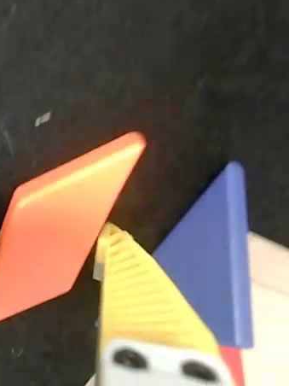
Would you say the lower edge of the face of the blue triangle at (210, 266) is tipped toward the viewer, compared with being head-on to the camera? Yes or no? Yes.
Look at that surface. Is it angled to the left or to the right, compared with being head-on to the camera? Left.
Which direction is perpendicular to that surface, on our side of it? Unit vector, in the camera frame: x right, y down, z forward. x=-0.80, y=-0.19, z=-0.57
